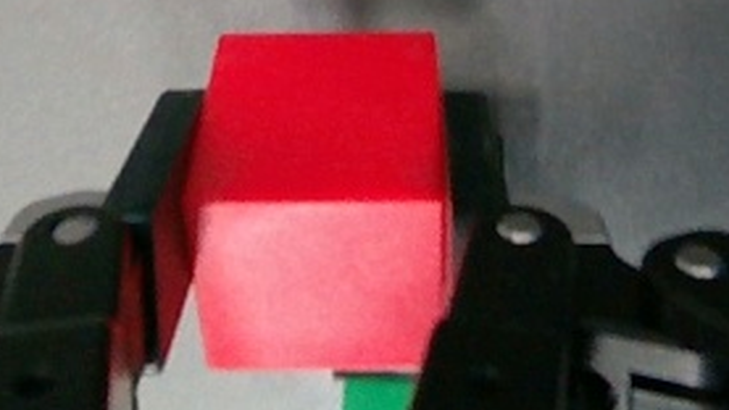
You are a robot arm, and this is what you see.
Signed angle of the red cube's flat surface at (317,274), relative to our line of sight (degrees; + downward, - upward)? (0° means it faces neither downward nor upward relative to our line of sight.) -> 48
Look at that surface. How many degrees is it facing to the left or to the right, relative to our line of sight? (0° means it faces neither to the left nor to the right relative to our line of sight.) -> 3° to the left
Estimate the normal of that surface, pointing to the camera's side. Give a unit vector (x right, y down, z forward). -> x=0.00, y=0.70, z=-0.71
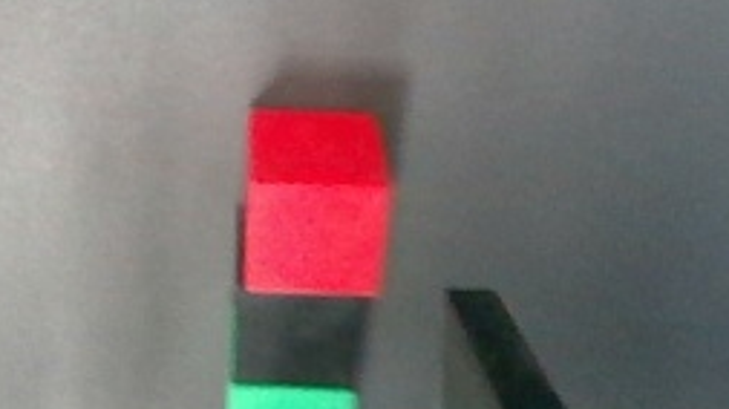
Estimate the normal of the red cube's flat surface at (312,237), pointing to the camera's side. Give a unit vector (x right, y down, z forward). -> x=0.03, y=0.51, z=-0.86
